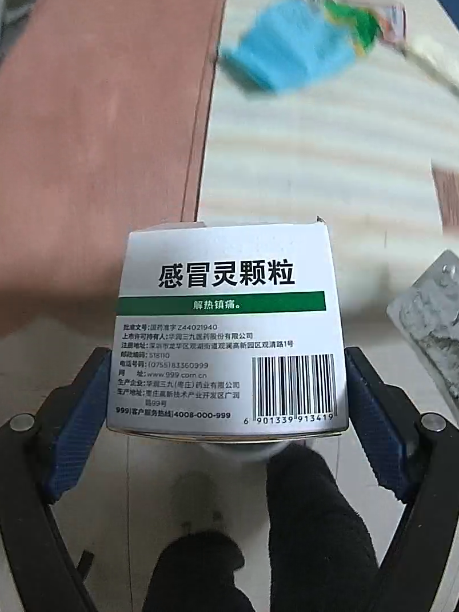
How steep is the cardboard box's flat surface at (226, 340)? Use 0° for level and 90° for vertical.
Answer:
11 degrees
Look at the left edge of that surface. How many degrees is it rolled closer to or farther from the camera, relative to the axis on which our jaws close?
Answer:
farther by 7 degrees
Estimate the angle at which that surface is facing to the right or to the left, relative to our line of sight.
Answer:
left by 6 degrees
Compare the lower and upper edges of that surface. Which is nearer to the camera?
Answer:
lower
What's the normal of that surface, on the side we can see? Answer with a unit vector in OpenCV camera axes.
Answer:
(-0.10, -0.24, -0.97)
